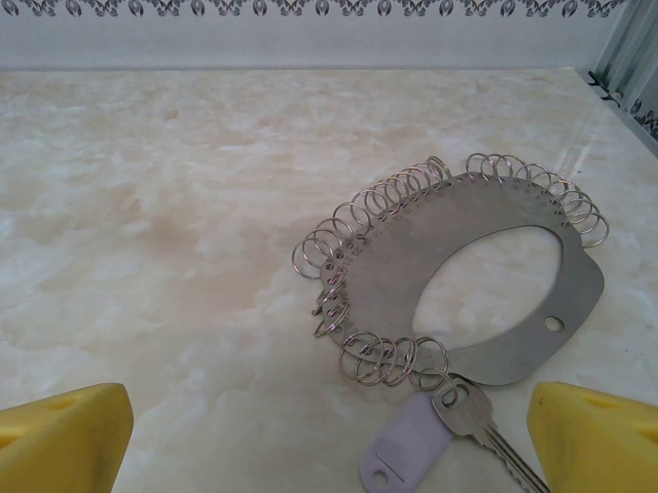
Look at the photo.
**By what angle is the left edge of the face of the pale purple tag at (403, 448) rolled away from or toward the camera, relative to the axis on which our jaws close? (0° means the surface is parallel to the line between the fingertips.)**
0 deg.

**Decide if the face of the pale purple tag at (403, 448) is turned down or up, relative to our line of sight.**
Up.

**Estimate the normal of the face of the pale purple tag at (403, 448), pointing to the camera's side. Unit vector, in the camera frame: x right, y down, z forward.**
(0.00, -0.67, -0.74)

